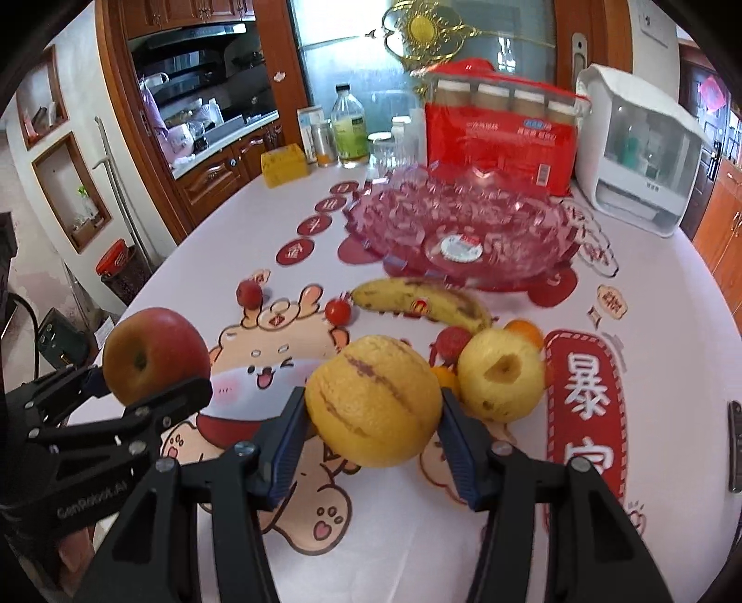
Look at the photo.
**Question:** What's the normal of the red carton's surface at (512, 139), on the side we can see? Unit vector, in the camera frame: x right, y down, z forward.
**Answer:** (-0.16, 0.73, -0.66)

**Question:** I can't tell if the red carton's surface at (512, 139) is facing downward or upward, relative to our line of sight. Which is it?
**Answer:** Downward.

